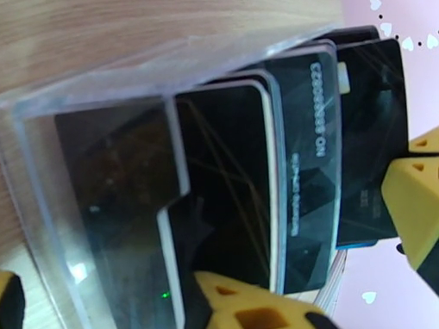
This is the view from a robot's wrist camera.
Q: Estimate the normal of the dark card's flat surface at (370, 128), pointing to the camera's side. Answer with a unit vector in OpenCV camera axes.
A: x=-0.09, y=0.52, z=-0.85
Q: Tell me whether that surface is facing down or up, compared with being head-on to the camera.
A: Down.
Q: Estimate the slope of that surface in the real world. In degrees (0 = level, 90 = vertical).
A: 66°.
